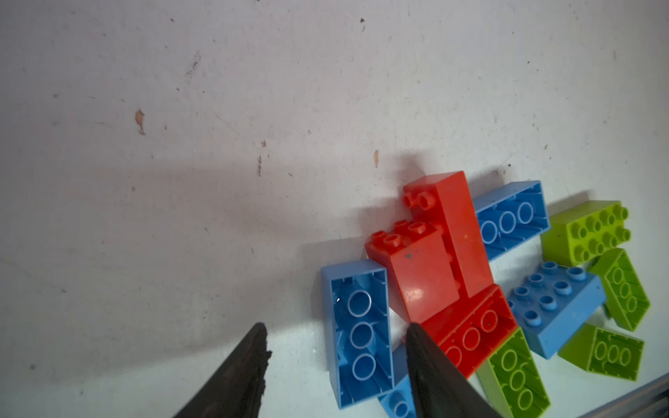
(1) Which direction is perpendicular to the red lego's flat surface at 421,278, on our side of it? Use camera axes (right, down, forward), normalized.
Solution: x=0.24, y=0.05, z=-0.97
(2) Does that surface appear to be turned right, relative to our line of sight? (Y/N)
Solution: Y
